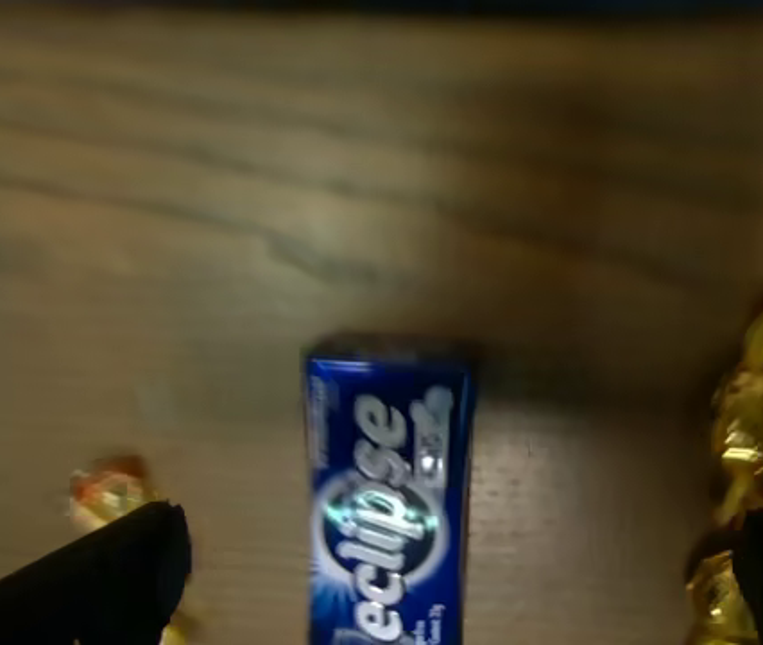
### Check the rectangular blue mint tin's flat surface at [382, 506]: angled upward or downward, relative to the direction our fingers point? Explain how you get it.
Normal (right, down, forward): [-0.17, 0.19, -0.97]
Fingers: [0.15, -0.47, 0.87]
Result: Up.

